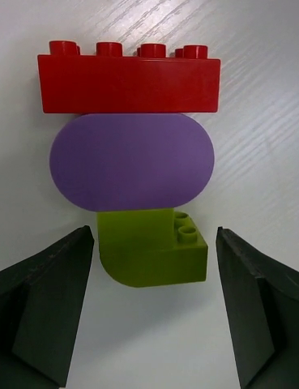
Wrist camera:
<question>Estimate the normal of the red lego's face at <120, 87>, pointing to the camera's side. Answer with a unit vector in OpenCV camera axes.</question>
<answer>x=0.10, y=0.32, z=-0.94</answer>
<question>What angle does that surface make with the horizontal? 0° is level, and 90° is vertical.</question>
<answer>2 degrees</answer>
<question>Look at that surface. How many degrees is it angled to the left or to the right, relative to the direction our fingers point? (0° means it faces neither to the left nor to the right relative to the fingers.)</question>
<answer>right by 10 degrees</answer>
